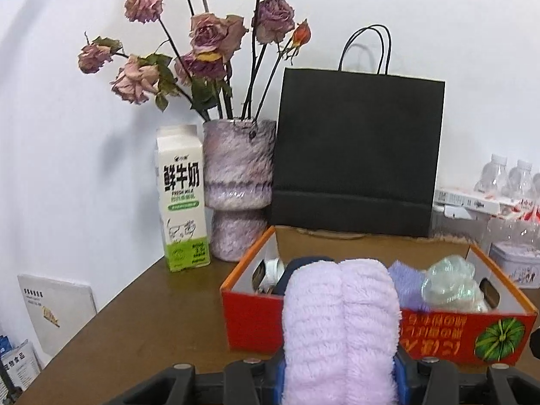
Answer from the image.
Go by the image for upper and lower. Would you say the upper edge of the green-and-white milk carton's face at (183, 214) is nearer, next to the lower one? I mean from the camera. Yes.
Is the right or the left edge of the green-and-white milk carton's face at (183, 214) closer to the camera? Left.
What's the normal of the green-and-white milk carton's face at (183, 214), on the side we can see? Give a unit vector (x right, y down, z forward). x=0.42, y=0.17, z=-0.89
